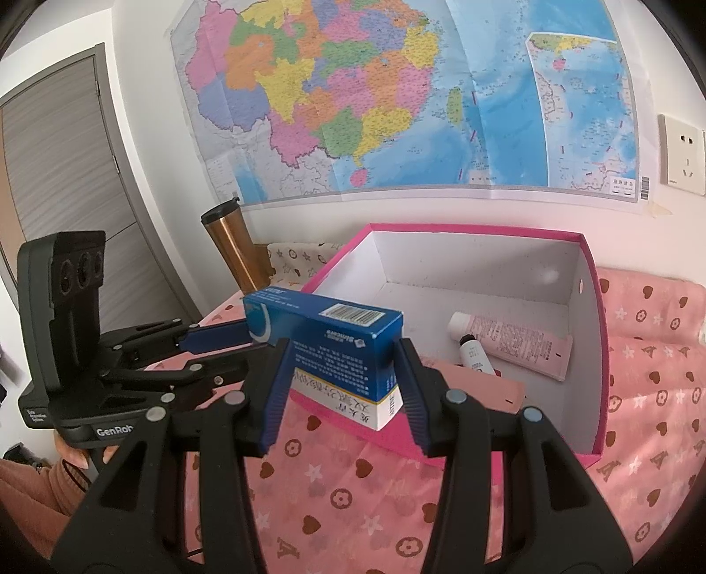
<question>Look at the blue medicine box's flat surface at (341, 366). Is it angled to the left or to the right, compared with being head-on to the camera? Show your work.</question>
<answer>Normal (right, down, forward): x=-0.58, y=0.30, z=-0.76
Result: Left.</answer>
